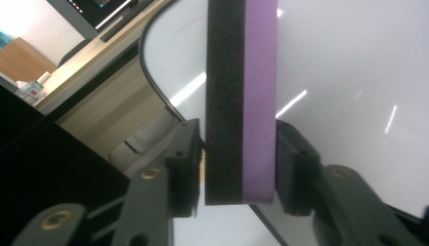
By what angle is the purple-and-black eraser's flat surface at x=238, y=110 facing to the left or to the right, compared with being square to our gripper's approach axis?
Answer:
to the left by 1°
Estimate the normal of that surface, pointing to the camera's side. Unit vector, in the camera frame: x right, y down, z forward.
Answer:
(0.00, 0.02, -1.00)
